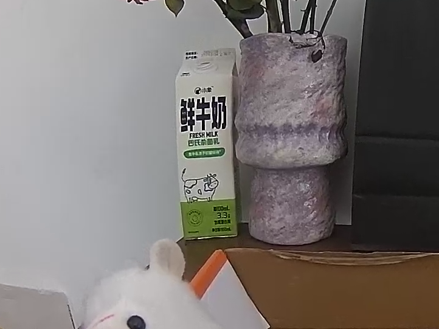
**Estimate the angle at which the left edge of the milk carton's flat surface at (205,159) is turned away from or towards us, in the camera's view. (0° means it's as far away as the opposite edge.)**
away by 11 deg

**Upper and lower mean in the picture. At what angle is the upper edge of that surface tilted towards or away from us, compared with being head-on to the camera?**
towards by 8 deg

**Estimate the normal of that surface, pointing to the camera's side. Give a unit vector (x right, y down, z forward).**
x=-0.15, y=0.15, z=-0.98

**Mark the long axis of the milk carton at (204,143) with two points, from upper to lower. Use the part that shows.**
(207,49) and (209,238)

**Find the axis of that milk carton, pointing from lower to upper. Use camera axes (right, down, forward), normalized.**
x=-0.04, y=-0.99, z=-0.14

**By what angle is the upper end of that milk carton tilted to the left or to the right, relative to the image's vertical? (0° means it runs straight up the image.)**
left by 1 deg

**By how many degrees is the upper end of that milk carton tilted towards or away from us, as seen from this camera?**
towards by 5 deg

